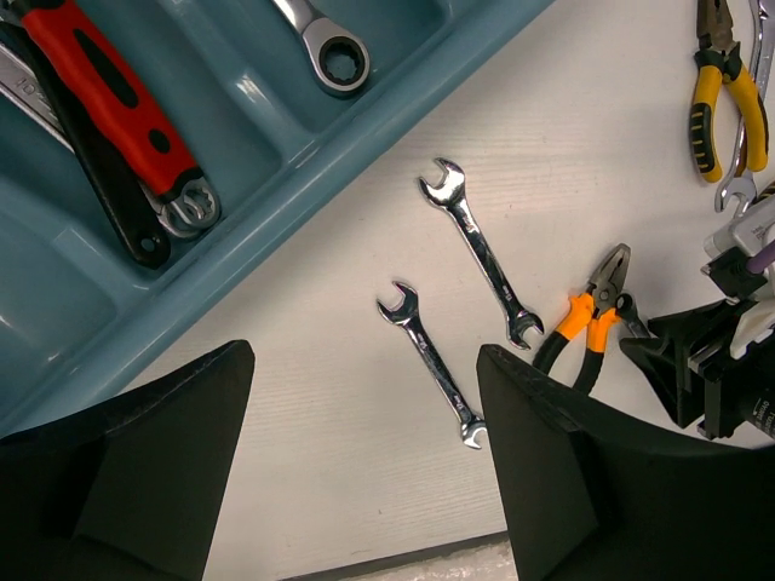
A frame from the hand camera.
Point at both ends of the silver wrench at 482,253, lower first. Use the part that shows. 533,346 and 432,161
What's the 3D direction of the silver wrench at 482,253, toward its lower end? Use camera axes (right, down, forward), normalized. x=0.51, y=0.82, z=0.26
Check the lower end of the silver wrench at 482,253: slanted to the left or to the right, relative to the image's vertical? right
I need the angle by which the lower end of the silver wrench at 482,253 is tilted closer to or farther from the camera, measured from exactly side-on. farther by 18 degrees
